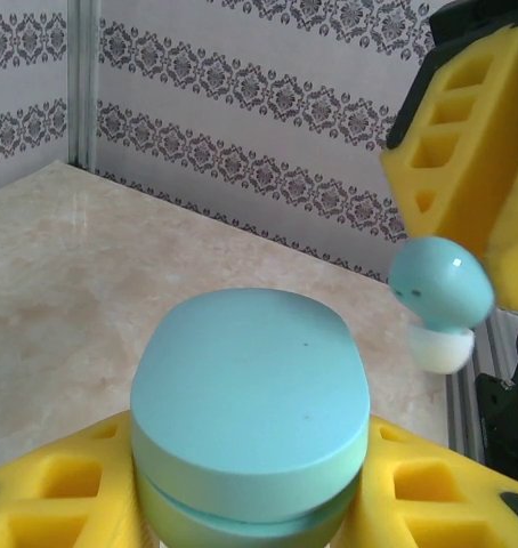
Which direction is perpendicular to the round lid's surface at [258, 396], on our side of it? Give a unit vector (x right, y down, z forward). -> x=0.04, y=-0.83, z=-0.55
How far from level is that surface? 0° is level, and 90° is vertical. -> 11°
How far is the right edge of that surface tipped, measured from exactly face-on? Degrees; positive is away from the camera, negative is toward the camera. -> 4
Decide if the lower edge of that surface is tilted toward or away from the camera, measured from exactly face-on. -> toward the camera
